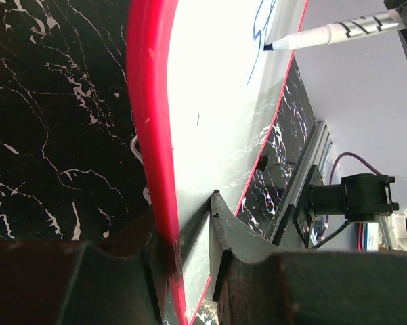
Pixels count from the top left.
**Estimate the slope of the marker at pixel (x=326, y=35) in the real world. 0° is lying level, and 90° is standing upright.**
60 degrees

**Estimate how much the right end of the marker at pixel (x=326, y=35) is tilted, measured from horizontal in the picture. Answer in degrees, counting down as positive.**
-12

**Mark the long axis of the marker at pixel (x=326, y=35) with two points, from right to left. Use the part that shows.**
(x=405, y=17) and (x=263, y=48)

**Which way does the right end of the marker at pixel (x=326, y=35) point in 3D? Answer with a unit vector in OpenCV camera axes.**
(0.98, -0.13, -0.16)

